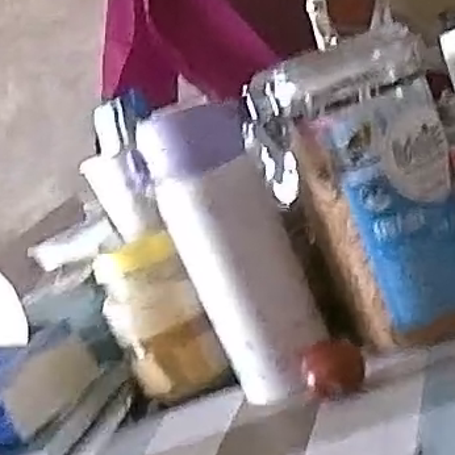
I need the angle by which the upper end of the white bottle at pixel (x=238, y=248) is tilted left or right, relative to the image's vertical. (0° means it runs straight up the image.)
24 degrees left
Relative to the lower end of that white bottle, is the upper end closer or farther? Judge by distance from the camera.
Closer
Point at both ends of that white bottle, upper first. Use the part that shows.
(x=174, y=106) and (x=302, y=391)
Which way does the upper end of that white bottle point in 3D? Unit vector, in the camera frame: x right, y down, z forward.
(-0.41, -0.90, -0.13)
